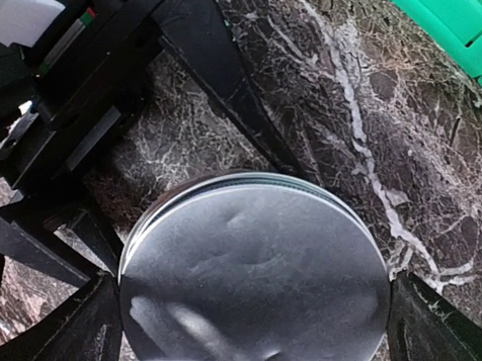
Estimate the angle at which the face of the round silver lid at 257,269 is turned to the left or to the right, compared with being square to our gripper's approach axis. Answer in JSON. {"direction": "none", "degrees": 0}
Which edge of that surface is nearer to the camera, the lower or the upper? the upper edge
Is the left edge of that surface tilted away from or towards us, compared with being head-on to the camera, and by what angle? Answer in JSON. {"direction": "none", "degrees": 0}
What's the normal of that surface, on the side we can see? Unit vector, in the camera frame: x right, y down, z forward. x=-0.04, y=0.08, z=-1.00
